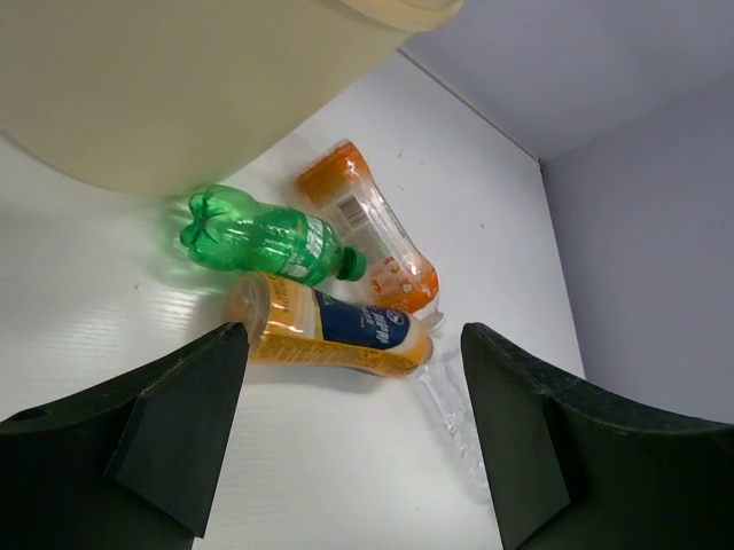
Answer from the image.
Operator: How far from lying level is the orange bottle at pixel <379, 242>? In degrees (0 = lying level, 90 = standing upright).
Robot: 0°
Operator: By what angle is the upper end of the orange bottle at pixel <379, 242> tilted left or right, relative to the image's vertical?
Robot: left by 35°
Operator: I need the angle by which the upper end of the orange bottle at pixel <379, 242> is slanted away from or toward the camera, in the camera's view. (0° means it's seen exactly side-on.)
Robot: toward the camera by 12°
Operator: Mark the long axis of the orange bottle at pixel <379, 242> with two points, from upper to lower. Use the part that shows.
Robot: <320, 157> and <436, 326>
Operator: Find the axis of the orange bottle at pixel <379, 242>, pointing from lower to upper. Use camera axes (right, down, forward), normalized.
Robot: (-0.56, -0.79, -0.24)
